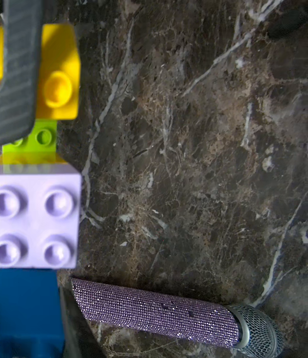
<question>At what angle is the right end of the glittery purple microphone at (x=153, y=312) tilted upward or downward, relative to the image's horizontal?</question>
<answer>12 degrees down</answer>
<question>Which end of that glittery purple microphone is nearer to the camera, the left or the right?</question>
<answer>Left</answer>
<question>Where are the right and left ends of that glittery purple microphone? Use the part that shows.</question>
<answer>(x=283, y=341) and (x=70, y=294)</answer>
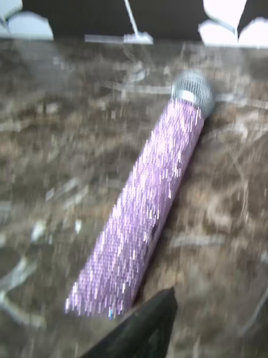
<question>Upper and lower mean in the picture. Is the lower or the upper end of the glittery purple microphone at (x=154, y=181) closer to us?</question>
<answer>Lower</answer>
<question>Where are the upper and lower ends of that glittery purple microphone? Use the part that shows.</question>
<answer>(x=203, y=75) and (x=92, y=316)</answer>
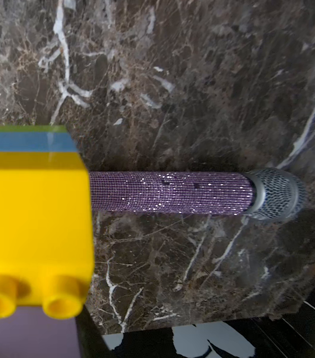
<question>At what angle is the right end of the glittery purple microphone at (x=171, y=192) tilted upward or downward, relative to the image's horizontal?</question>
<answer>1 degree down</answer>
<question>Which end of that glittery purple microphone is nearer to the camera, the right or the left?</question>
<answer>Left</answer>
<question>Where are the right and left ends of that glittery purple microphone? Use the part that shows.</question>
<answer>(x=306, y=194) and (x=89, y=191)</answer>
